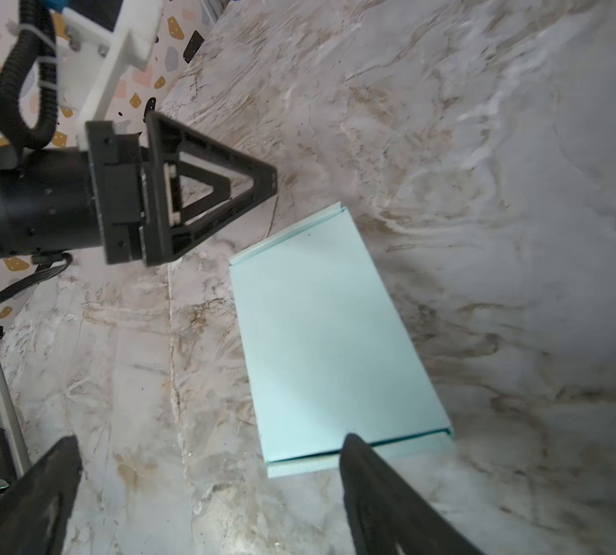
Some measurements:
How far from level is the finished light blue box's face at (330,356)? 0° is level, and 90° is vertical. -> 1°.
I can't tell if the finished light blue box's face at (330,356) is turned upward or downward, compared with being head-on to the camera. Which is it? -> Up.
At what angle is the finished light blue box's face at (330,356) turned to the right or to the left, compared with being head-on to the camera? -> 14° left.
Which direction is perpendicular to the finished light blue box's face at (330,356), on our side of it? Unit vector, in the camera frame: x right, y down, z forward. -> x=-0.29, y=-0.40, z=-0.87
